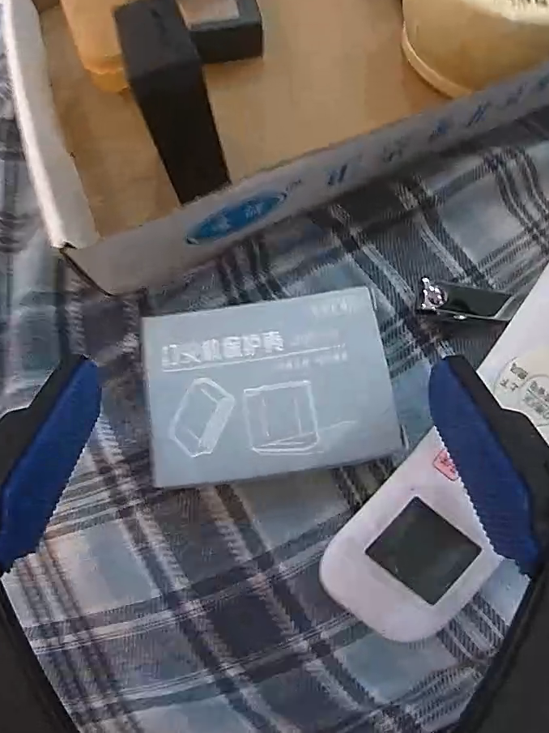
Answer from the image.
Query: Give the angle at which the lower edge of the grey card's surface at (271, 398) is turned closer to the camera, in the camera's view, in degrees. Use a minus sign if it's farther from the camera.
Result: 7
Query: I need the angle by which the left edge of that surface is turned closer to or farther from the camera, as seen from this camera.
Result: Farther by 2°
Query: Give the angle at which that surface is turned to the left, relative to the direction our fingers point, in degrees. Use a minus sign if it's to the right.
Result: 5
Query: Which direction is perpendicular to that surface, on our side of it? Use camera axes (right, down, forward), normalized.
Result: [-0.03, -0.18, -0.98]
